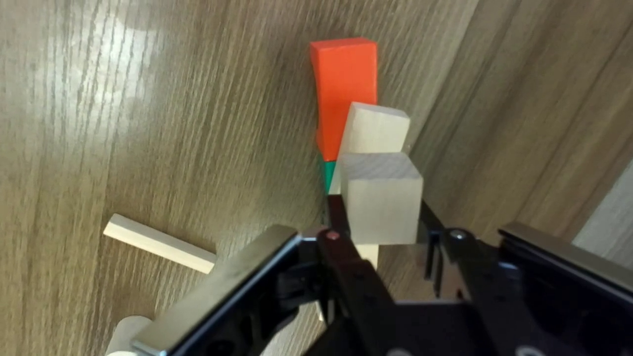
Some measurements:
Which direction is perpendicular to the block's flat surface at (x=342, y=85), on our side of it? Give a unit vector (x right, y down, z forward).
[0.15, 0.46, -0.88]
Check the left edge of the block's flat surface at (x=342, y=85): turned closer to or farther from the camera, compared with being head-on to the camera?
closer
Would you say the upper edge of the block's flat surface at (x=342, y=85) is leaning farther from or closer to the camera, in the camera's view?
closer
